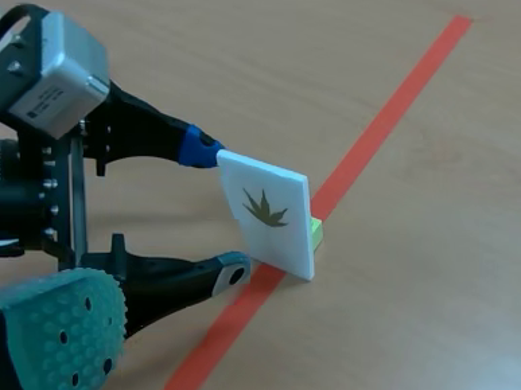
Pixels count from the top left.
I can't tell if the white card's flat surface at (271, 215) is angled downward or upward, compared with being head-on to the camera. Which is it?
down

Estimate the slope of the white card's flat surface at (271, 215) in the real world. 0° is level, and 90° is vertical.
87°

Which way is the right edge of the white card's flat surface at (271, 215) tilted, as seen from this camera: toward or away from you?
toward

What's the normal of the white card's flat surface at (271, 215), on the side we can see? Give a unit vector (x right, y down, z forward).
(-0.50, 0.67, -0.55)

